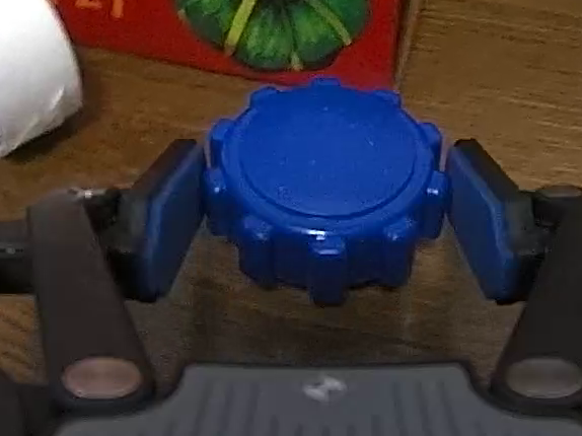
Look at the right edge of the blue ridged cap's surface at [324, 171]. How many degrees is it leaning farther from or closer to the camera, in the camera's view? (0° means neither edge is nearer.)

4° farther from the camera

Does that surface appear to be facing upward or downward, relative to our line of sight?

upward

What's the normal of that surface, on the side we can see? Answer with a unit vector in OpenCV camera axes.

[0.02, -0.56, -0.83]

